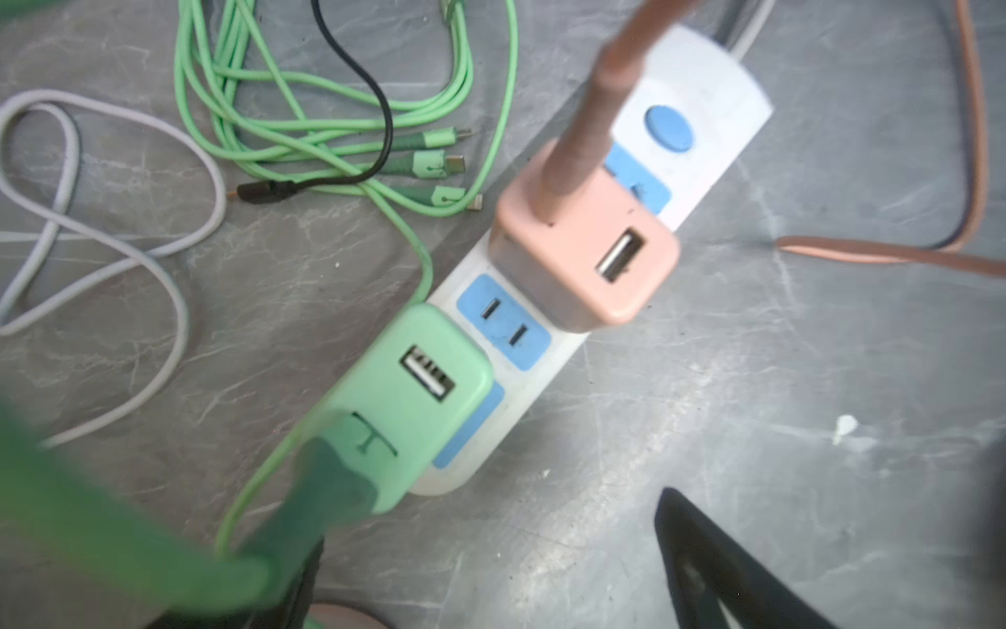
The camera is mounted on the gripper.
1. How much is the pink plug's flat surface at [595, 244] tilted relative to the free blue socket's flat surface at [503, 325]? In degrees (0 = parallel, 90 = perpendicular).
4 degrees
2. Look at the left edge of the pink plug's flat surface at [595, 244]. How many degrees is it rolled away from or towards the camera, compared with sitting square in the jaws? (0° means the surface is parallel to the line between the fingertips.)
away from the camera by 2 degrees
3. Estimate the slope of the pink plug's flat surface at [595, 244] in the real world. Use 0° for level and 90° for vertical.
3 degrees
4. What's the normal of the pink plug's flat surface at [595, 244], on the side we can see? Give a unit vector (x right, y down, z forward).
x=0.02, y=-0.02, z=-1.00
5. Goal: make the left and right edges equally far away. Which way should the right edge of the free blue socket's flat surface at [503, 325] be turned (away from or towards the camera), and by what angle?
0 degrees
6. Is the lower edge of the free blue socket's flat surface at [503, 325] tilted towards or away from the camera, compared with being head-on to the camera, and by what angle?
towards the camera by 4 degrees
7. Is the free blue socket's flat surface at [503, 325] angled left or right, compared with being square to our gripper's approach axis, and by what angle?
left by 3 degrees
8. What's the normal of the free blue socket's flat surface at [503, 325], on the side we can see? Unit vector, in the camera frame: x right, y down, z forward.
x=0.01, y=-0.09, z=-1.00
